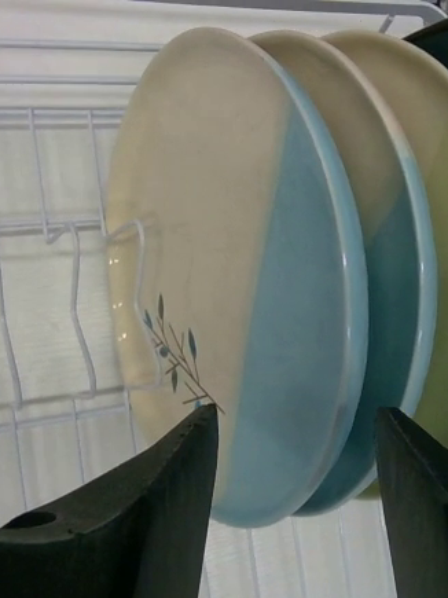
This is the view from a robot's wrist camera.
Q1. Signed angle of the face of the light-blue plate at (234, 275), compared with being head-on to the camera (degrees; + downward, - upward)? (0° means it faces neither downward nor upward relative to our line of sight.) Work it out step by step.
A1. Normal (right, down, forward): x=-0.86, y=0.09, z=-0.50
Result: 7

